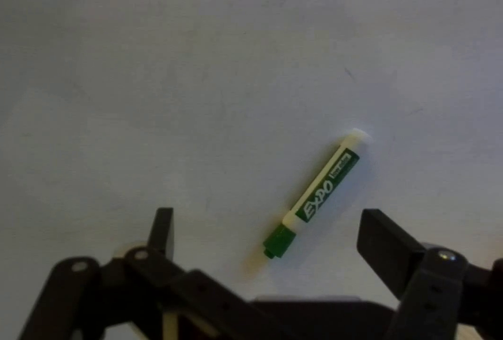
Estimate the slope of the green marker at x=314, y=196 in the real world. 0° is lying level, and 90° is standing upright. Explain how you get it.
Ends: lower x=266, y=255; upper x=365, y=132
Axis, upper to lower (right, down, forward): (-0.60, 0.80, 0.02)
Up: (0.16, 0.15, -0.98)
Result: 0°
